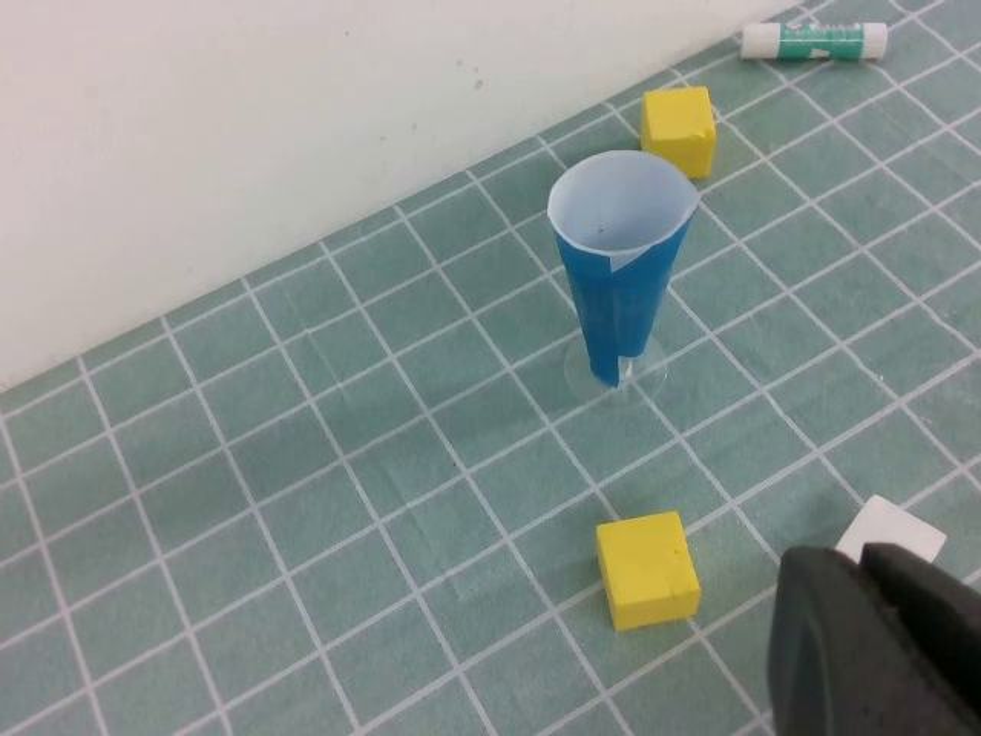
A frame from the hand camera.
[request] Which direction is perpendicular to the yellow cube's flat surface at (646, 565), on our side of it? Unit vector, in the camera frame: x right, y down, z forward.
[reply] (-0.12, -0.54, -0.83)
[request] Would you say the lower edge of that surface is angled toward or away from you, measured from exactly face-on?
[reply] toward
